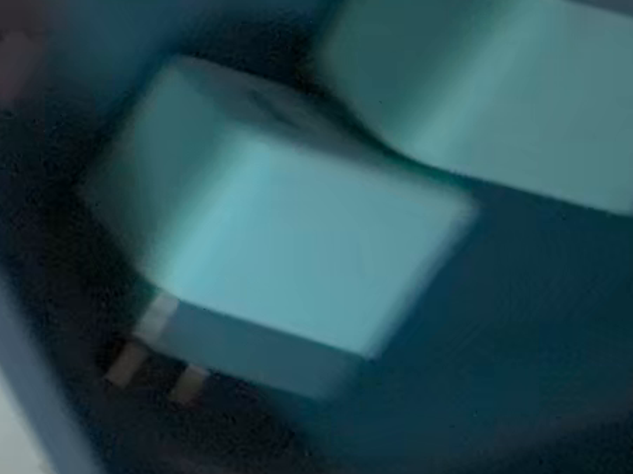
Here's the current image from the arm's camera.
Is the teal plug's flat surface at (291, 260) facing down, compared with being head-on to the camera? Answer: yes
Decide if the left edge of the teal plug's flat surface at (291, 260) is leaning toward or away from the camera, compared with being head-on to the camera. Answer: toward
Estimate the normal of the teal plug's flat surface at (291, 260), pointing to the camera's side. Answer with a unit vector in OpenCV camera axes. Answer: [0.53, 0.57, -0.63]
